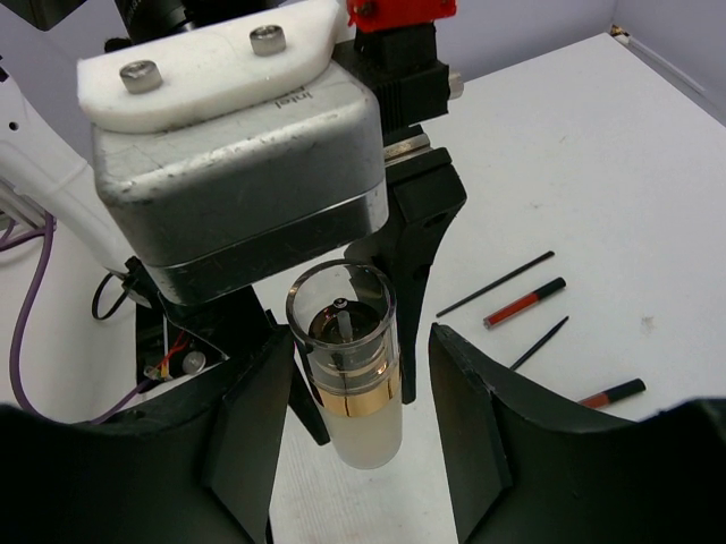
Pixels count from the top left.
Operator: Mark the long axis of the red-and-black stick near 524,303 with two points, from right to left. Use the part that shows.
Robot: 564,280 and 485,325
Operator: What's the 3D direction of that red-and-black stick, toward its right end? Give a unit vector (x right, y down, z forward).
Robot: [0.88, -0.47, 0.09]
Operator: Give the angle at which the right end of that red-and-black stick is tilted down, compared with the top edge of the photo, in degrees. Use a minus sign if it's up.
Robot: -29
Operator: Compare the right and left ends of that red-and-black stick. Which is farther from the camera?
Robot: right
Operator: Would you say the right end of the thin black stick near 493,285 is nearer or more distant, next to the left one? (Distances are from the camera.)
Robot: more distant
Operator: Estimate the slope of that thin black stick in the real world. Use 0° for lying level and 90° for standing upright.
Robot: 0°
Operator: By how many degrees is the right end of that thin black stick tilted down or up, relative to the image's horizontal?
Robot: 29° up
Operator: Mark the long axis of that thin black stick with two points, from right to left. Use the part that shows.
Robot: 553,252 and 436,316
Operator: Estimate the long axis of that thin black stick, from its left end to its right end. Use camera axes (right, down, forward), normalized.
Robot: [0.88, -0.46, 0.11]
